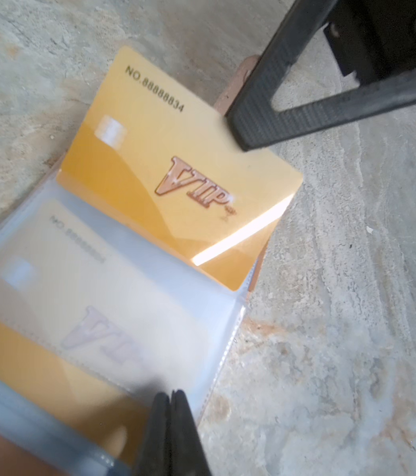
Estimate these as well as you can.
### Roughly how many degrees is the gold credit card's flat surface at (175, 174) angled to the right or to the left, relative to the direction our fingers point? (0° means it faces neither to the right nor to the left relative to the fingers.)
4° left

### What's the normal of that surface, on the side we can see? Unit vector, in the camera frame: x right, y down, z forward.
x=0.09, y=0.14, z=-0.99

